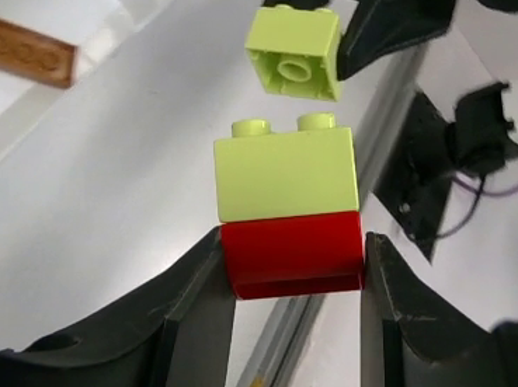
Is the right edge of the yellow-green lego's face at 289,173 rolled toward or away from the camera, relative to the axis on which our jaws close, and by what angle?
toward by 3°
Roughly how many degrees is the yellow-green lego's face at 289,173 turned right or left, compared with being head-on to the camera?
left by 6°
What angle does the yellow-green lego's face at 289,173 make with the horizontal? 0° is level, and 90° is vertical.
50°
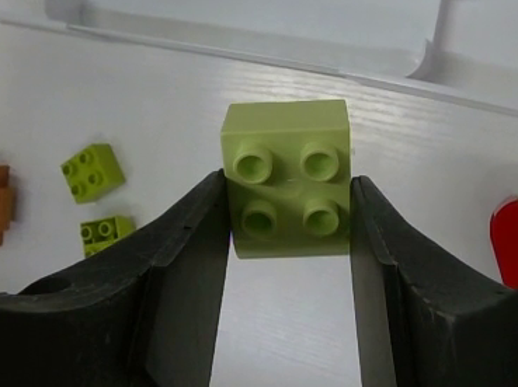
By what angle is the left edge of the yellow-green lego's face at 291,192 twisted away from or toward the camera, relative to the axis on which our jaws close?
toward by 3°
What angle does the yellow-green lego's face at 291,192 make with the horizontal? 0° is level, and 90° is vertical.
28°
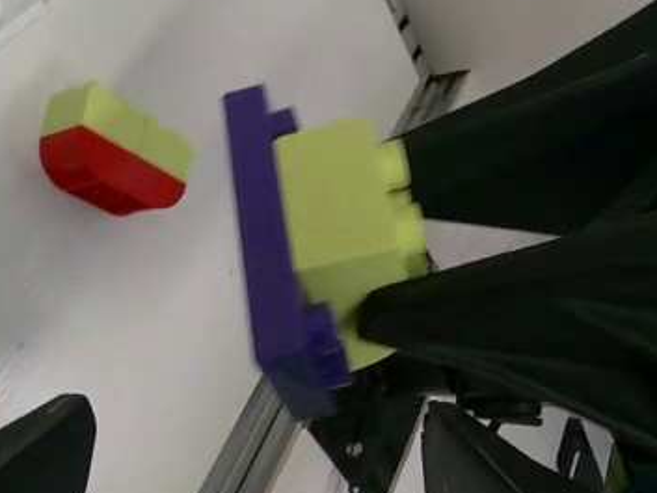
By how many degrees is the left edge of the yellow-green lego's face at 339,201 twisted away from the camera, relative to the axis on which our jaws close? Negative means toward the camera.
10
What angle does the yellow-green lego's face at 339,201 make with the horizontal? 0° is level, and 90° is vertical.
63°
